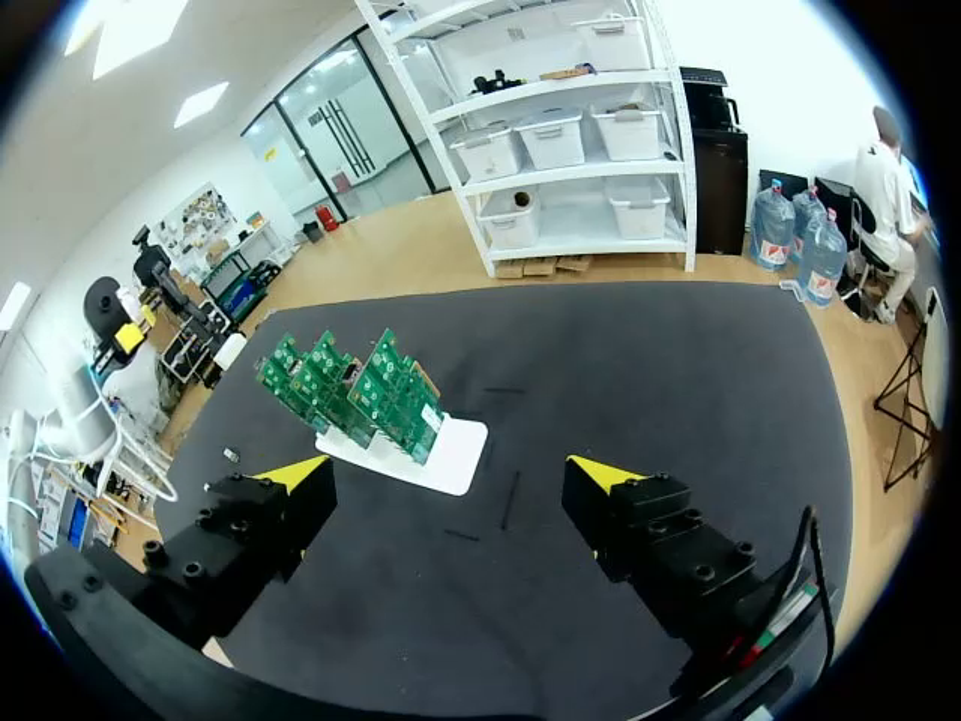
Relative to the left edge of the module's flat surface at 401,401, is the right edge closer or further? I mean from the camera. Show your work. Normal (right, down, forward): x=0.90, y=0.04, z=-0.43
Result: Further.
